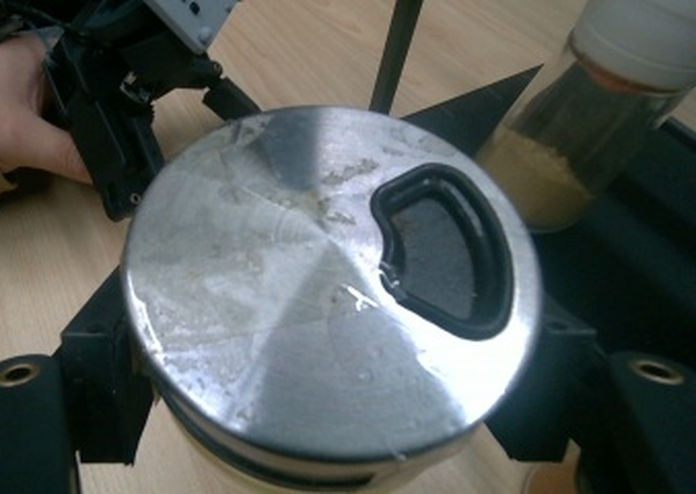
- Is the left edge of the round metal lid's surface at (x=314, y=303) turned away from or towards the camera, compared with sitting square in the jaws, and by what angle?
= towards by 1 degree
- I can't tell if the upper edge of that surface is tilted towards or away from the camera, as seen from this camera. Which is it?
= away
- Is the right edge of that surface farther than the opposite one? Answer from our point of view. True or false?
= true
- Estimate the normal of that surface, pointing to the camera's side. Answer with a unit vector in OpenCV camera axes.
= x=0.19, y=-0.52, z=-0.83
